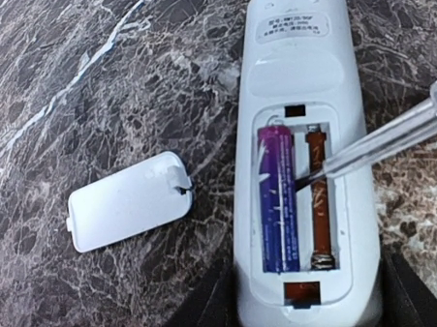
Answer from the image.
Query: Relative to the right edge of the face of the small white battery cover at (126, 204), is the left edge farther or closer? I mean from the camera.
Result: Farther
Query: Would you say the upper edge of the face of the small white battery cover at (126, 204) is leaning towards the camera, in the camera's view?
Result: No
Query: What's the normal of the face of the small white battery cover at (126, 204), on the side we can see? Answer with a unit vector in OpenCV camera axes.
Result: x=-0.36, y=-0.28, z=-0.89
